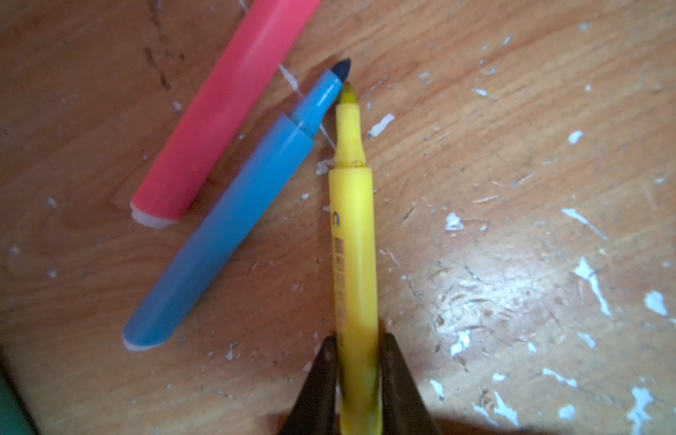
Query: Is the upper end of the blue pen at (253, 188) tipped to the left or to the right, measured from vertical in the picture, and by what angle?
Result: To the right by 37°
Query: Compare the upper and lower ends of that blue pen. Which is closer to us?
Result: The upper end
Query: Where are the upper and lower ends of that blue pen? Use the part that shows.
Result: (350, 60) and (131, 350)
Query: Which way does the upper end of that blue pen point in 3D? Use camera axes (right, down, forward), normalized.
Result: (0.64, -0.75, -0.16)
